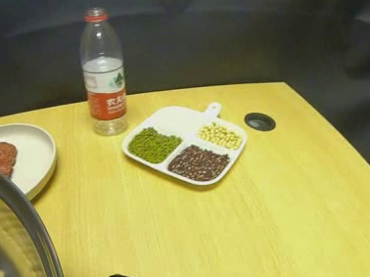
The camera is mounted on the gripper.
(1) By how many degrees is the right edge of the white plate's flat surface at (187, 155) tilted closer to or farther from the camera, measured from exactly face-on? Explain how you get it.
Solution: Normal (right, down, forward): x=-0.01, y=-0.76, z=-0.65
Result: 0°
